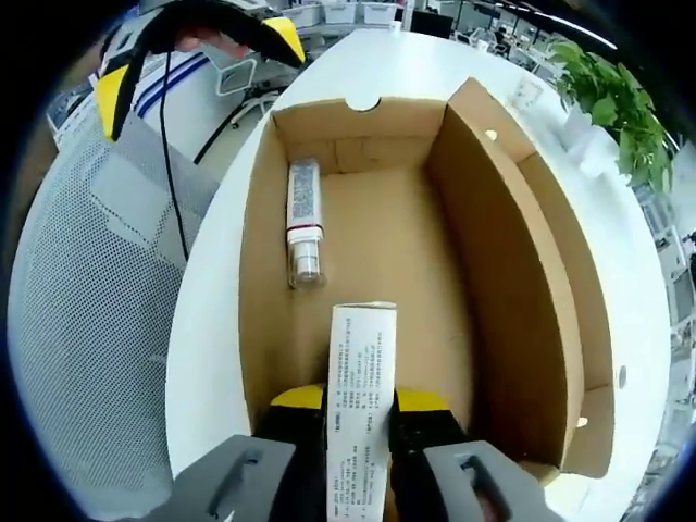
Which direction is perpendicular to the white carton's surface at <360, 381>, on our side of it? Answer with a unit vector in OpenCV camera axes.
(-0.01, -0.41, -0.91)
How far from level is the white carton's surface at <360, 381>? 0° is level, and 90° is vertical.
2°
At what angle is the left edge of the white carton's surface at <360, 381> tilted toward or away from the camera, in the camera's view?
3° toward the camera
